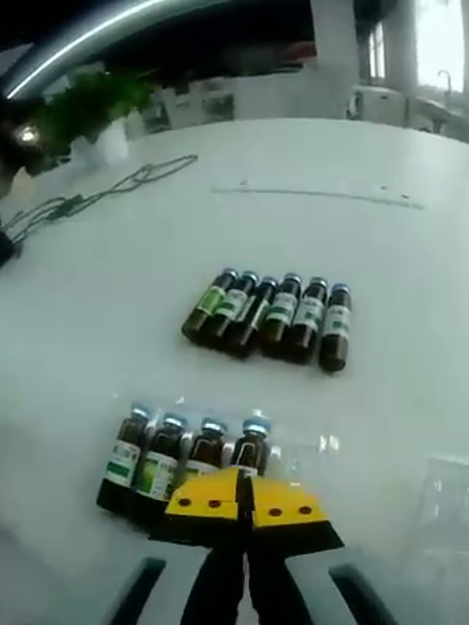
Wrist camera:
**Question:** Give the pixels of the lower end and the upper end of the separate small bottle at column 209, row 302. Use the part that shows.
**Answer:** column 185, row 337 and column 232, row 268

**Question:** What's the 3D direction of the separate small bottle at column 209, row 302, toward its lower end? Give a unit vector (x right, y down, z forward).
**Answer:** (-0.45, 0.73, -0.52)

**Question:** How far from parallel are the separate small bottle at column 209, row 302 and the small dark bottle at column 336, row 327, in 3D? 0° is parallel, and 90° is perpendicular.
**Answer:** 8 degrees

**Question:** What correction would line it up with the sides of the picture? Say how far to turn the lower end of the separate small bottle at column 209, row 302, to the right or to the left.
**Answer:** Turn it right by 34 degrees

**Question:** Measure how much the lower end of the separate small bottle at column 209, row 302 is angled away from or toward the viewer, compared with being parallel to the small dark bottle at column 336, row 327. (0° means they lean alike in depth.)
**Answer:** Away by 4 degrees

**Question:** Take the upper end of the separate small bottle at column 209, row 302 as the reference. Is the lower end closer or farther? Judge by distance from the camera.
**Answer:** Closer

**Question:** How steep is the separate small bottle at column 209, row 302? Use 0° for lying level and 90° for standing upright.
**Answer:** 2 degrees

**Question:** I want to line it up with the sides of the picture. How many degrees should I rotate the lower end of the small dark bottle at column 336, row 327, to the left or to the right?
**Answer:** Turn it right by 8 degrees

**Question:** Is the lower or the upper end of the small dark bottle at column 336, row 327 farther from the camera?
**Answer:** Upper

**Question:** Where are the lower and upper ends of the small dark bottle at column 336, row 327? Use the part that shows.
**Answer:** column 330, row 372 and column 342, row 283

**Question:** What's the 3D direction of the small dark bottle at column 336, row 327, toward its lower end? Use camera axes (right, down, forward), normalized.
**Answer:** (-0.31, 0.76, -0.57)

